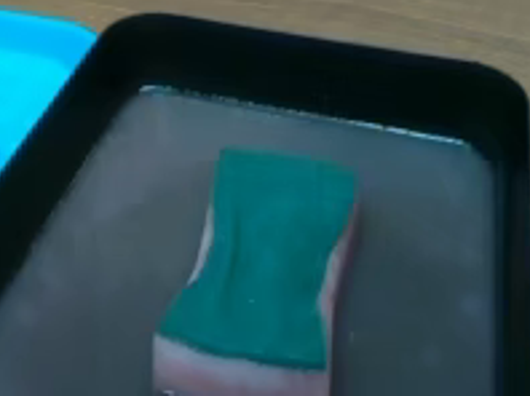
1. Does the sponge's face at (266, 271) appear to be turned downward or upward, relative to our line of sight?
up
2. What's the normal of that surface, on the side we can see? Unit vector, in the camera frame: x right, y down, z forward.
x=0.01, y=-0.73, z=-0.68
